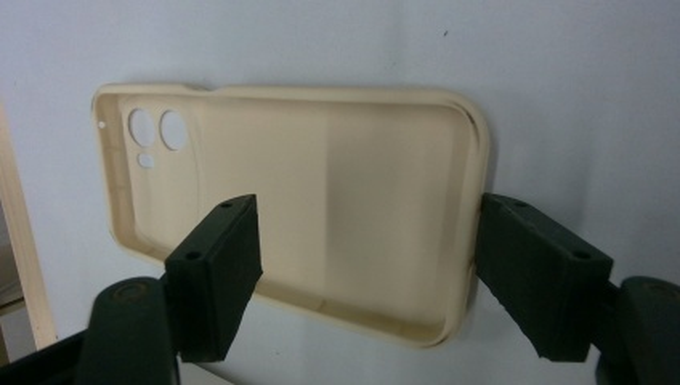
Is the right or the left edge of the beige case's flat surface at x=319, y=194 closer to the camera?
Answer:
the right edge
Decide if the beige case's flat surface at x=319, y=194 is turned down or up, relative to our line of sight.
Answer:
down
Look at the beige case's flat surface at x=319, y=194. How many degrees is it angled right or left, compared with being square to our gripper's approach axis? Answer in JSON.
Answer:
{"direction": "left", "degrees": 26}
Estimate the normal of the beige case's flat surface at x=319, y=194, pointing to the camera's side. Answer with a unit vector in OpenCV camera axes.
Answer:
x=-0.43, y=0.21, z=-0.88
